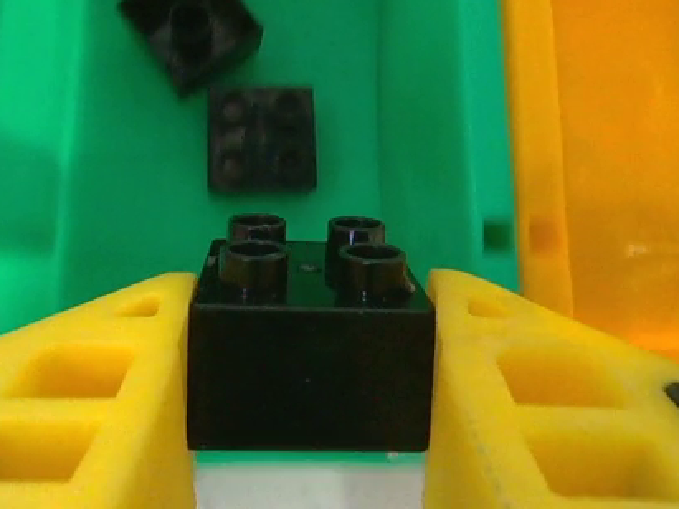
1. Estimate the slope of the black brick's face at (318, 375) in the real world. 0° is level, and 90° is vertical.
20°
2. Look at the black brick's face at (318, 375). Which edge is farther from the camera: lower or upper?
the lower edge
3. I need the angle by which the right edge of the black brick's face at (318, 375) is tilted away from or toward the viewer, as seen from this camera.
2° away from the viewer
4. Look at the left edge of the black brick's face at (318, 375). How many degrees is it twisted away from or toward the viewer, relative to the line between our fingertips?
1° toward the viewer
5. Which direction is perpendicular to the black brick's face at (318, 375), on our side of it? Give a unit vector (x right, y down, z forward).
x=0.06, y=0.31, z=-0.95
